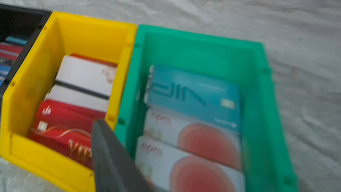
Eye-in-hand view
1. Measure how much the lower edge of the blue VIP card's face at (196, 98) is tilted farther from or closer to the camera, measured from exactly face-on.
closer by 33°
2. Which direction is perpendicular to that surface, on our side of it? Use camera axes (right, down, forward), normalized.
[0.12, -0.53, -0.84]
